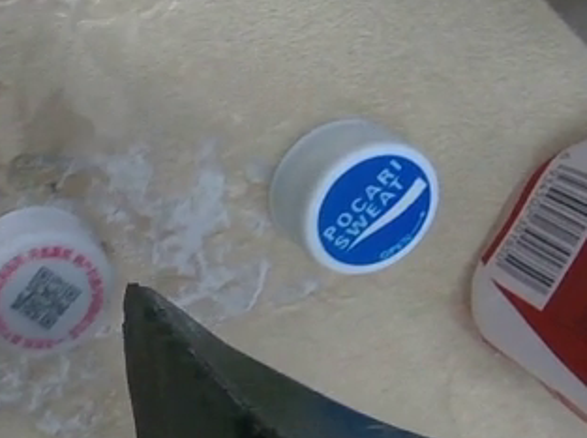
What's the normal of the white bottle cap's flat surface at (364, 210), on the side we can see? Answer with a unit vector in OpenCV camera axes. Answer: (0.43, 0.38, -0.82)
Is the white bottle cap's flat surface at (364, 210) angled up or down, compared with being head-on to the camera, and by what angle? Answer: down by 25 deg
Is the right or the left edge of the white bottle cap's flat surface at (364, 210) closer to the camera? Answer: left
